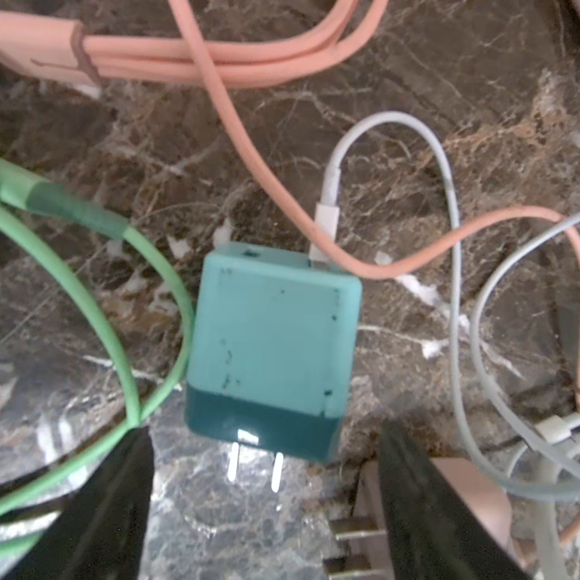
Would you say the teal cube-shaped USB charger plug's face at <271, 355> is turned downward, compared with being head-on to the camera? yep
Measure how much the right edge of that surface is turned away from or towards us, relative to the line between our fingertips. towards by 3 degrees
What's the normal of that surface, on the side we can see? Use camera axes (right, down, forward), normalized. [0.01, 0.23, -0.97]
